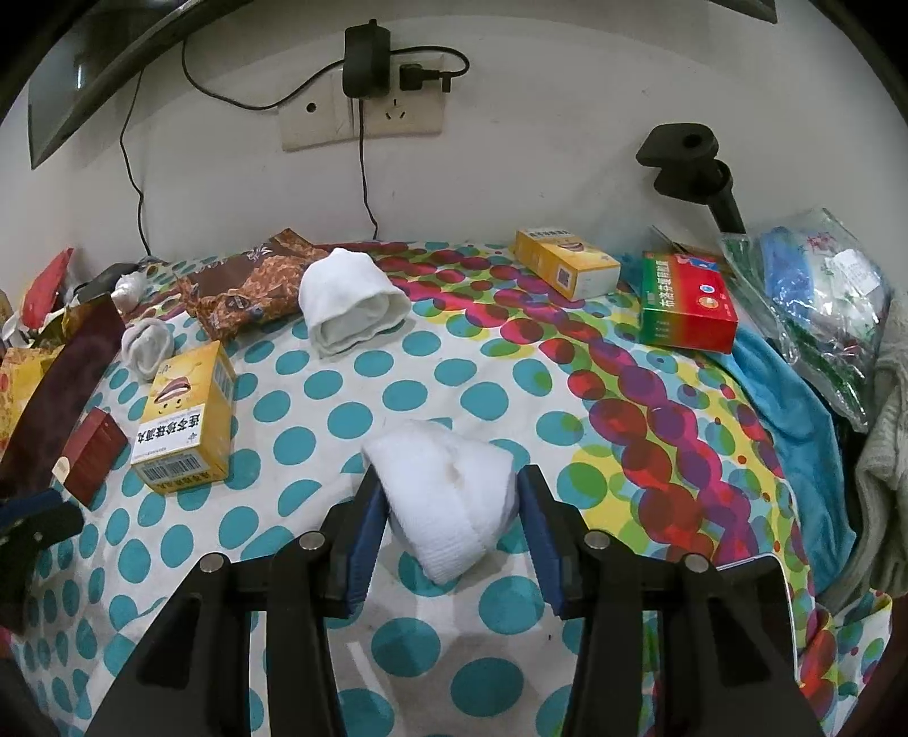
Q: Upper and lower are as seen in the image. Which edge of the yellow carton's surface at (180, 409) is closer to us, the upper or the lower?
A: the lower edge
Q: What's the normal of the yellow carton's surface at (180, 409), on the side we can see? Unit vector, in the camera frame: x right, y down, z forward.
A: x=0.00, y=-0.74, z=-0.67
